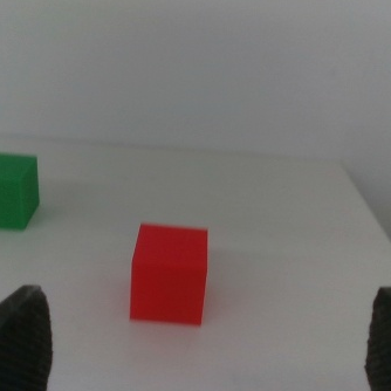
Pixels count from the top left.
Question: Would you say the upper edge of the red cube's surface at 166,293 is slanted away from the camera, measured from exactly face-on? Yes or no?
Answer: no

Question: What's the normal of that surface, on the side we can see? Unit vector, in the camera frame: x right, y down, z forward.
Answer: x=-0.03, y=0.55, z=-0.83

